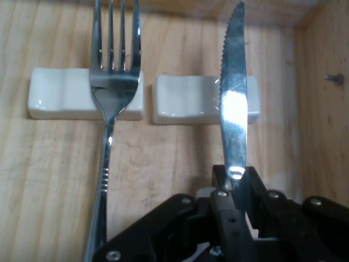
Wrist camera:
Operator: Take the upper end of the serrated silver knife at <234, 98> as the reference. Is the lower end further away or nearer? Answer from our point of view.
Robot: nearer
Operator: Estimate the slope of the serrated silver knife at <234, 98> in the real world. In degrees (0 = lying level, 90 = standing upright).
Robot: 8 degrees
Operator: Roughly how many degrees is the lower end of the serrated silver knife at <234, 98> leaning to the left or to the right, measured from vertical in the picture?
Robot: 1 degree to the right
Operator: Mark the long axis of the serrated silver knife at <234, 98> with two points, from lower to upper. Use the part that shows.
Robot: <236, 188> and <232, 2>
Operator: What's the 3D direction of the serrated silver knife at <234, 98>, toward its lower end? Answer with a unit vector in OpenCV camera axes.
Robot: (-0.01, 0.98, -0.18)
